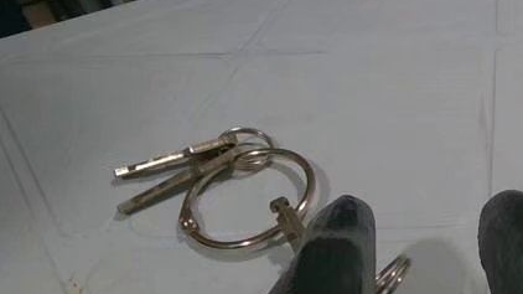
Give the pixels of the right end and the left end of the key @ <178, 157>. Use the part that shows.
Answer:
<236, 140> and <115, 177>
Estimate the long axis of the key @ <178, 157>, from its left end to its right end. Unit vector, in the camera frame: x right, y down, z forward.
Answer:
[0.95, -0.30, -0.11]
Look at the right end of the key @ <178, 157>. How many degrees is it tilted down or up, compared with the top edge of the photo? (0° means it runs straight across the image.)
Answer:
Up by 17°.
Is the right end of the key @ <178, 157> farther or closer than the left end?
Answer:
Closer.
